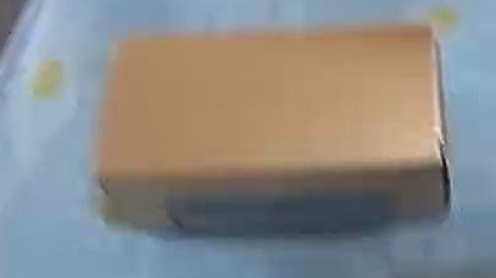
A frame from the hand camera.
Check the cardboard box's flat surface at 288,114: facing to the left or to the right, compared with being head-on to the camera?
to the left
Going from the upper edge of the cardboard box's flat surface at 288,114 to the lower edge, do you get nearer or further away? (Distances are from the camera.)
nearer
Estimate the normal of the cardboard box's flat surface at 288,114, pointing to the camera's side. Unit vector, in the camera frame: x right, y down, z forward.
(-0.26, -0.46, -0.85)
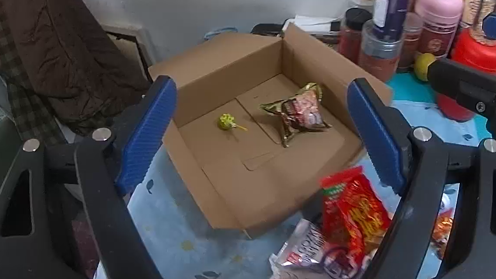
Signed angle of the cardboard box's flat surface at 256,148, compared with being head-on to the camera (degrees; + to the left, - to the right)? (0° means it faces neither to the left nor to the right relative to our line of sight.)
4
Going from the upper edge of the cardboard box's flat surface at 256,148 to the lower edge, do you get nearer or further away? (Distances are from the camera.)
nearer
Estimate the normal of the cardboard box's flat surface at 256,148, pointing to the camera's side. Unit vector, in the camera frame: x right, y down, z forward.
(-0.09, -0.51, -0.86)
